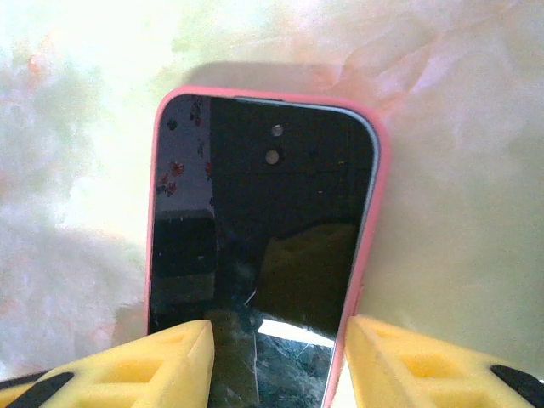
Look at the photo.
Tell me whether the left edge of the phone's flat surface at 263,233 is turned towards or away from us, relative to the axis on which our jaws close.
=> Away.
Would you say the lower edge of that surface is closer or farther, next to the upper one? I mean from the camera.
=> Farther.
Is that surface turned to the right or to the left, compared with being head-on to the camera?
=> Left.
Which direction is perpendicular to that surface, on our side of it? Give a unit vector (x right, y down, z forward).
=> x=-0.39, y=0.16, z=-0.91
